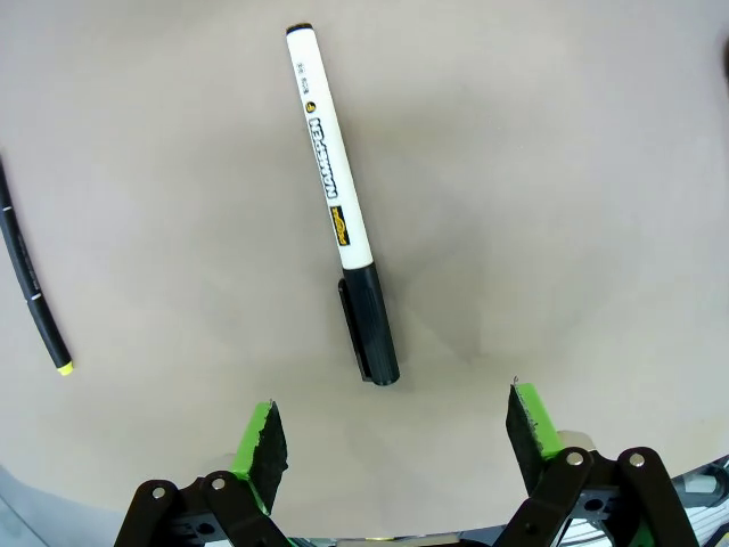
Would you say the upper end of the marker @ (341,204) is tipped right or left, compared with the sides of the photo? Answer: Left
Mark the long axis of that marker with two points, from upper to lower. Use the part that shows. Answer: (300,24) and (383,385)
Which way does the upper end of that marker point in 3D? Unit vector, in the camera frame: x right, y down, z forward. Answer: x=-0.21, y=-0.94, z=-0.25
